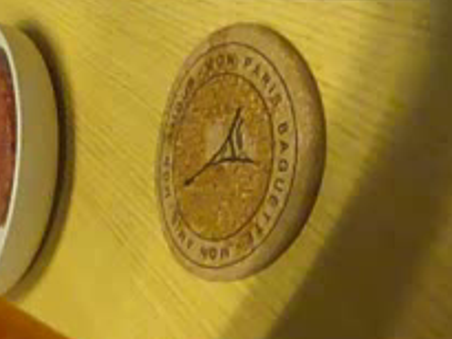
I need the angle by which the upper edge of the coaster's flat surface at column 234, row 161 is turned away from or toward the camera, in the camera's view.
0°.

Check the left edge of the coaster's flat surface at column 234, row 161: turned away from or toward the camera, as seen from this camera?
Away from the camera.

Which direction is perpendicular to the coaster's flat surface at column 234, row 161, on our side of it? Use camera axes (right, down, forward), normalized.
x=-0.83, y=0.00, z=-0.56

